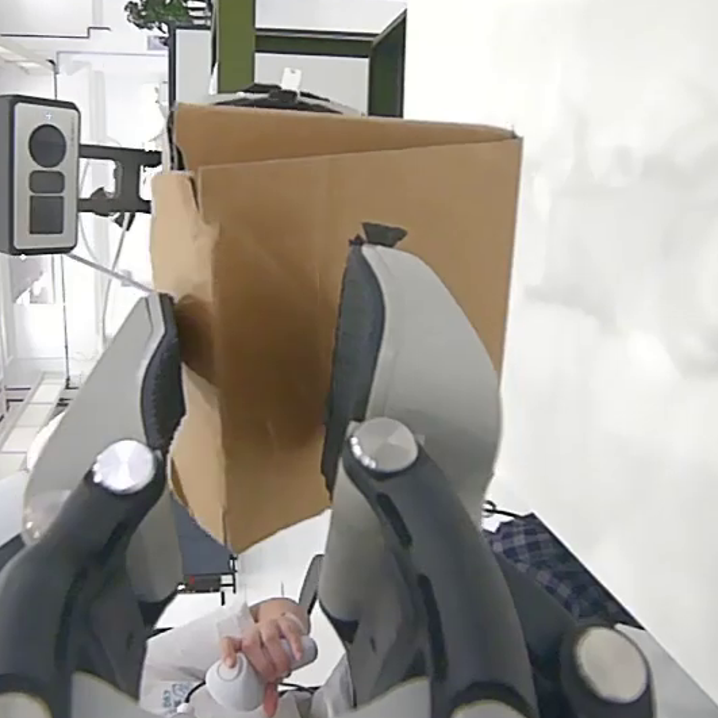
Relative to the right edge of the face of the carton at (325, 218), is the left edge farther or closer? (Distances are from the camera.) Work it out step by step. Normal (right, down, forward): (0.64, 0.19, -0.74)
Result: closer
